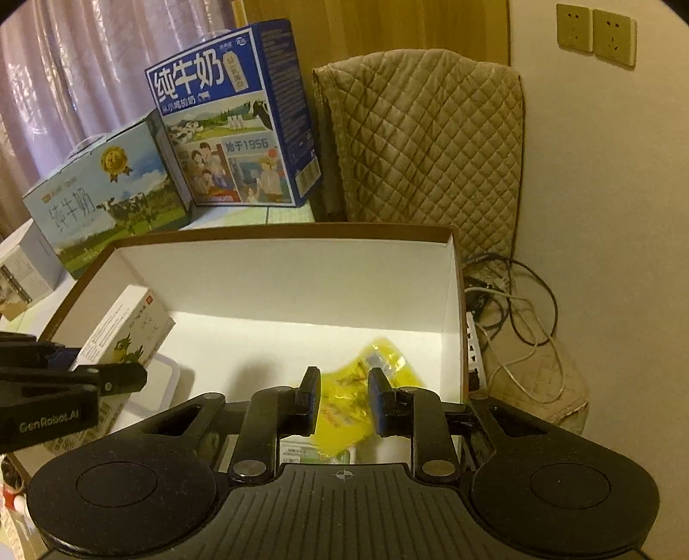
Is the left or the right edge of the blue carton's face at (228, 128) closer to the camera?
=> the right edge
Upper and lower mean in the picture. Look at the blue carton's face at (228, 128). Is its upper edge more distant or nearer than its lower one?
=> nearer
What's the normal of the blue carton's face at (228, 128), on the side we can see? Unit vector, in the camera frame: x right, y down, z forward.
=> (-0.32, 0.69, -0.65)
